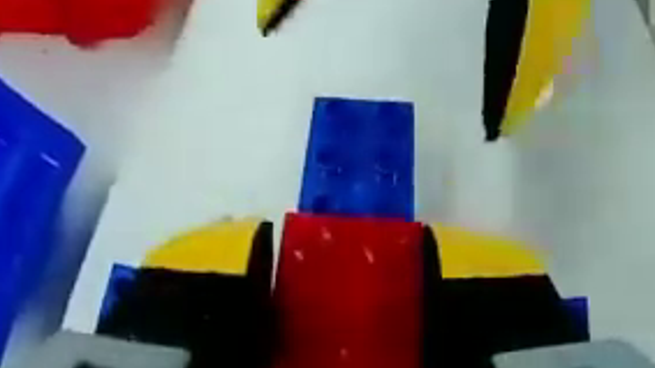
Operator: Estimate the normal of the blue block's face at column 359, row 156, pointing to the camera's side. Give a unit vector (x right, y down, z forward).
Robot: [0.00, -0.50, -0.87]
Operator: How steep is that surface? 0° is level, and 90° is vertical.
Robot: 4 degrees
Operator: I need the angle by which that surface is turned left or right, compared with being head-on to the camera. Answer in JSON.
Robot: {"direction": "right", "degrees": 3}
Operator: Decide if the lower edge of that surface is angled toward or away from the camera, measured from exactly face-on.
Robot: toward
